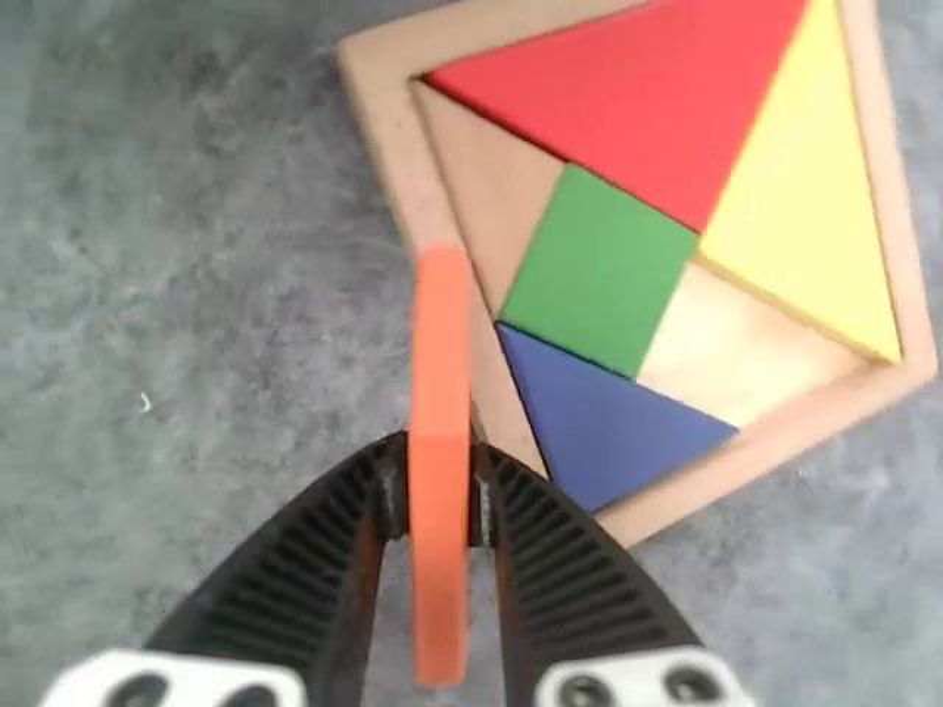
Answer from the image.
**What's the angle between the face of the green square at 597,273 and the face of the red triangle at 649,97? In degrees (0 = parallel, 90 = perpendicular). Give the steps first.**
Normal (right, down, forward): (0.33, 0.17, -0.93)
Other normal: (0.34, 0.15, -0.93)
Result: 1°

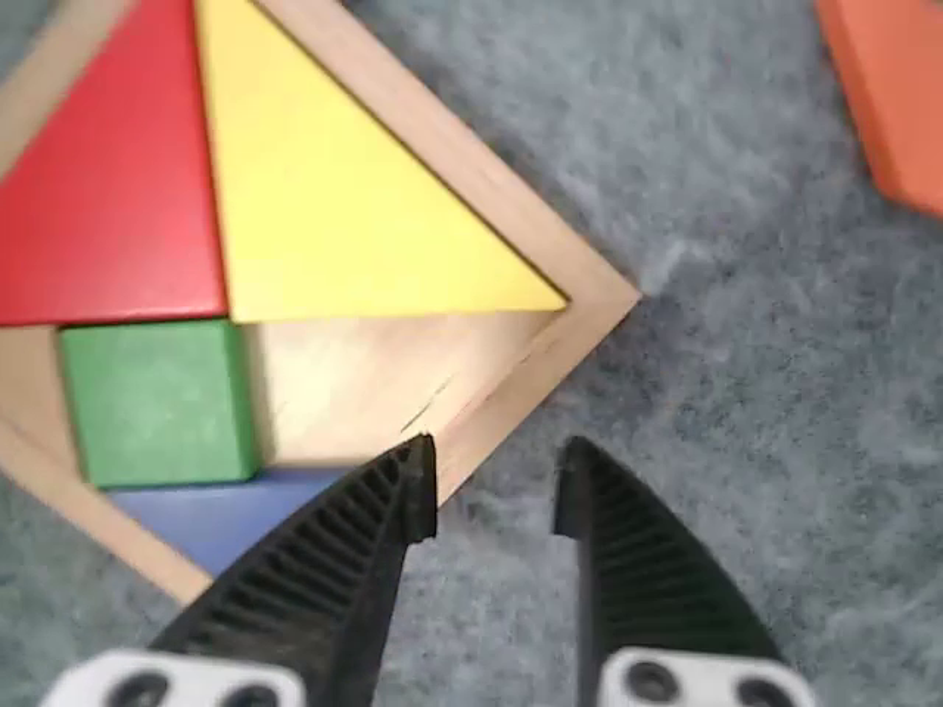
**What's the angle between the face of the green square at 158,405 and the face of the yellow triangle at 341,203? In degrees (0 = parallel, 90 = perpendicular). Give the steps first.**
Normal (right, down, forward): (-0.02, 0.20, -0.98)
Other normal: (-0.03, 0.23, -0.97)
Result: 1°

